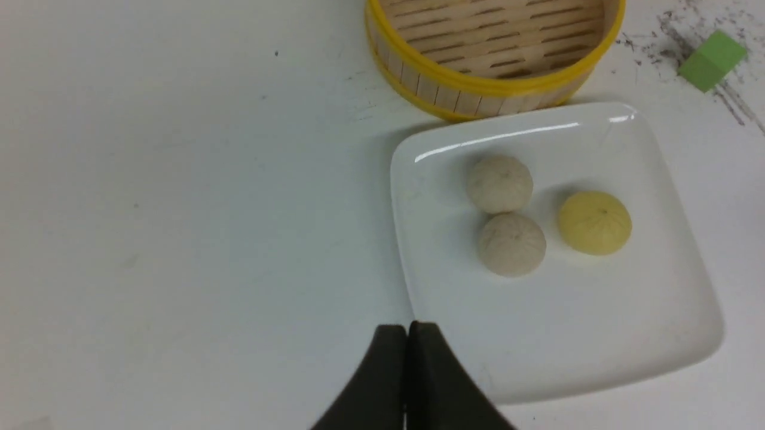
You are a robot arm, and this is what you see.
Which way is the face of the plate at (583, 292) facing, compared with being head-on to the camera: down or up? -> Up.
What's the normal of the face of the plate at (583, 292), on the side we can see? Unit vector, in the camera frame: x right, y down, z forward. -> x=0.01, y=-0.27, z=-0.96
